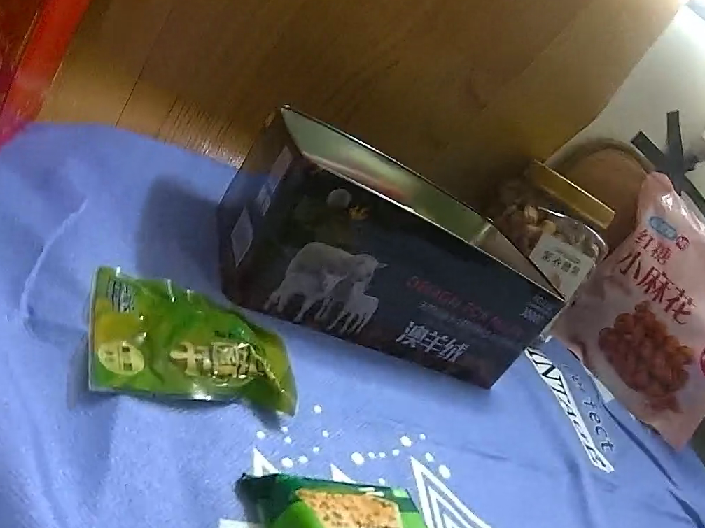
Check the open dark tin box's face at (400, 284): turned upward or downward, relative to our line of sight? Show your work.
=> Normal (right, down, forward): x=0.25, y=0.50, z=-0.83
Result: Downward
